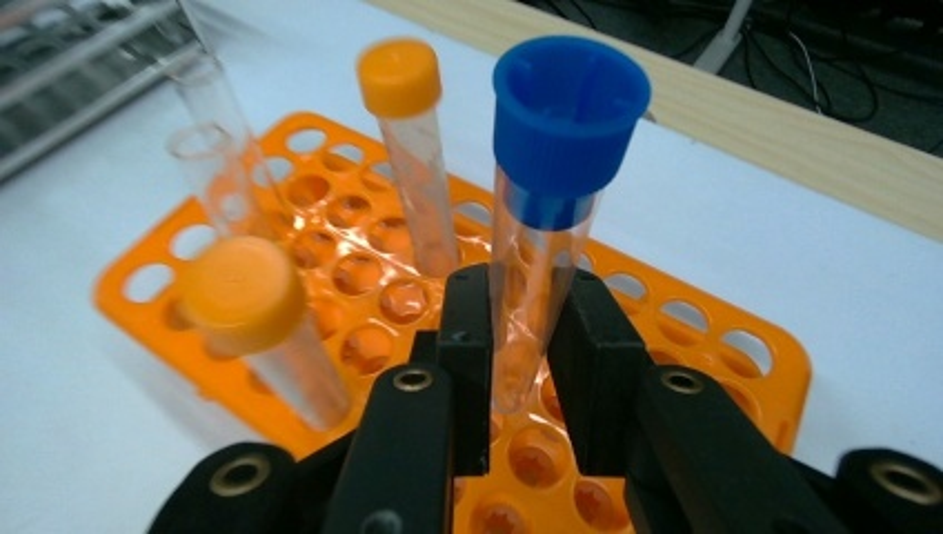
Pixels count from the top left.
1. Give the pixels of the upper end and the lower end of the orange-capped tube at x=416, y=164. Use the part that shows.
x=387, y=40 and x=443, y=277
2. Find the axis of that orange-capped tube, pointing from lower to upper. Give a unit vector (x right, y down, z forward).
(-0.08, -0.55, -0.83)
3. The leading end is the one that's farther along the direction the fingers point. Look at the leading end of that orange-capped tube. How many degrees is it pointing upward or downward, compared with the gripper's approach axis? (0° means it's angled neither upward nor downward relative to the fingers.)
down by 51 deg
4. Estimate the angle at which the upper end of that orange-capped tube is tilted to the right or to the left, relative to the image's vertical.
left by 13 deg
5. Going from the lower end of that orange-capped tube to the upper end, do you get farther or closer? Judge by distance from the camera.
closer
